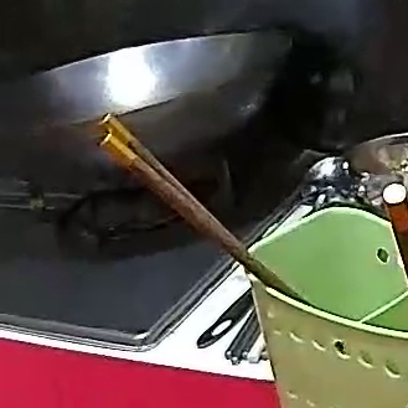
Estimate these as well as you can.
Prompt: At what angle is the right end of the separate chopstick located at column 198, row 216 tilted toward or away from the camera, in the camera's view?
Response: 22° away

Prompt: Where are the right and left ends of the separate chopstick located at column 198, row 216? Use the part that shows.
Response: column 301, row 307 and column 98, row 122

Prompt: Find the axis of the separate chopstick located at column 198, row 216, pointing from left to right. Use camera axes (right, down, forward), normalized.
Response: (0.69, 0.63, 0.35)

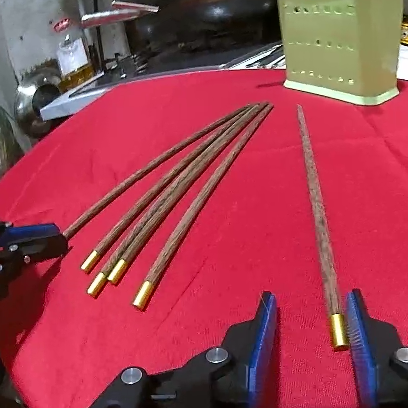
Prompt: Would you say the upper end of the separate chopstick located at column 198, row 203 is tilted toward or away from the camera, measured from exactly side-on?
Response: Away

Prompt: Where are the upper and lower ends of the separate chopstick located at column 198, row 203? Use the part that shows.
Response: column 271, row 105 and column 137, row 308

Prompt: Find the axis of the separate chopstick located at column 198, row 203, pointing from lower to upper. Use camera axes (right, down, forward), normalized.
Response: (0.44, -0.66, 0.61)

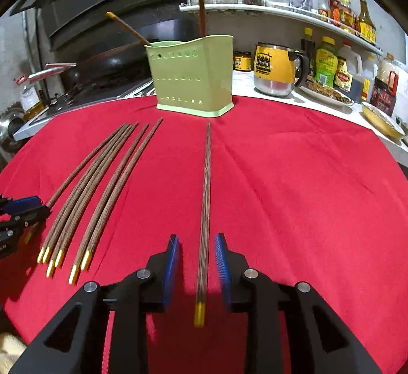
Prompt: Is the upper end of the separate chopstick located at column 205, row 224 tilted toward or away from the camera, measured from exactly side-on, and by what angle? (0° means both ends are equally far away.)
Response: 44° away

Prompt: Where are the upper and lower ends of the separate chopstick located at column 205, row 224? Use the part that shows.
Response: column 208, row 121 and column 199, row 327

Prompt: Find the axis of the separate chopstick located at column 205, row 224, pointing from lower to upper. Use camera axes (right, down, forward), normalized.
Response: (0.04, -0.74, 0.67)

